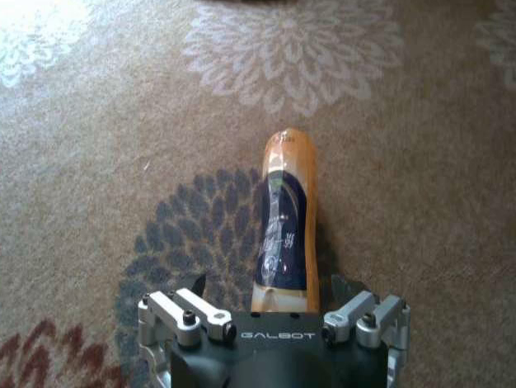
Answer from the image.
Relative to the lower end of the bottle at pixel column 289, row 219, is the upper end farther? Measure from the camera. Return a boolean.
True
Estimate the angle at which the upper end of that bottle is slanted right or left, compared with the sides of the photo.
0°
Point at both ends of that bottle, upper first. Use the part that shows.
column 289, row 129 and column 288, row 313
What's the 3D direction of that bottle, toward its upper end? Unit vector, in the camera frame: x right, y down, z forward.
(0.06, -0.86, 0.51)
